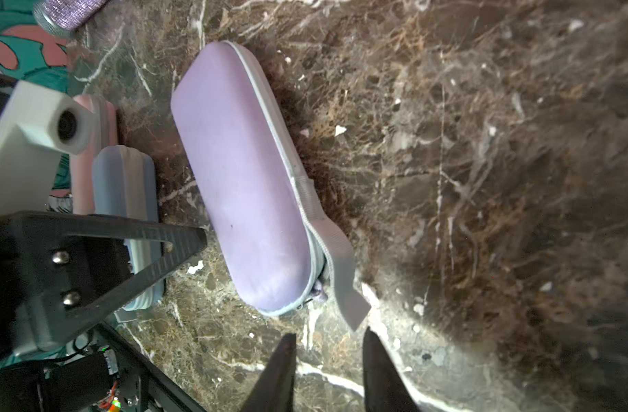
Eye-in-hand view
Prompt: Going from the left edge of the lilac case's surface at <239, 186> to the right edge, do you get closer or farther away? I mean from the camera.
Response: Closer.

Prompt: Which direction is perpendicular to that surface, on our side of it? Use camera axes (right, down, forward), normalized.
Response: (-0.59, 0.03, -0.81)

